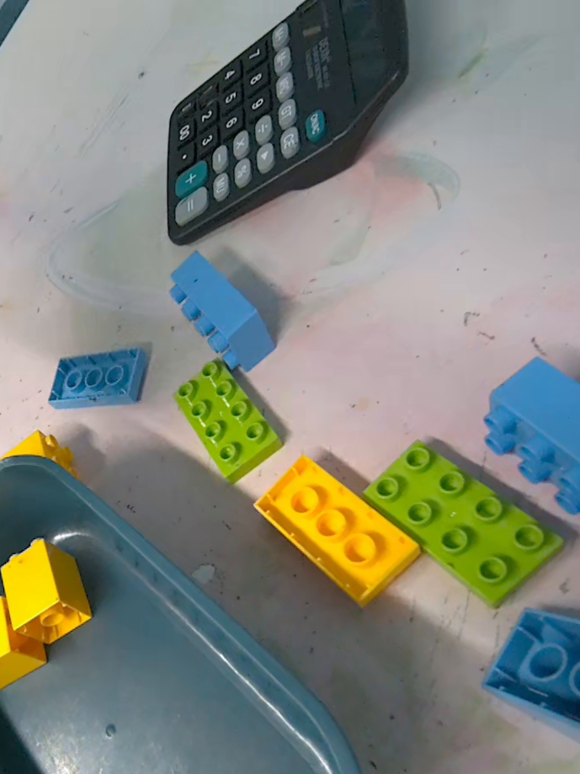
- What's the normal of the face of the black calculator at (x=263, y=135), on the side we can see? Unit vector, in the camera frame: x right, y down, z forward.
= (-0.40, -0.46, -0.79)
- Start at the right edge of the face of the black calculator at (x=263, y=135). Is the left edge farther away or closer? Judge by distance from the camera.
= Farther away.
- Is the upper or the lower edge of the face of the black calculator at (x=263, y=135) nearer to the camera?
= Lower.
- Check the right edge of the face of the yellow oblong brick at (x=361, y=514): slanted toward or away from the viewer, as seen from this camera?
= Toward.
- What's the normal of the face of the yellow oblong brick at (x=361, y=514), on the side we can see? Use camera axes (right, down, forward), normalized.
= (-0.34, -0.47, -0.81)
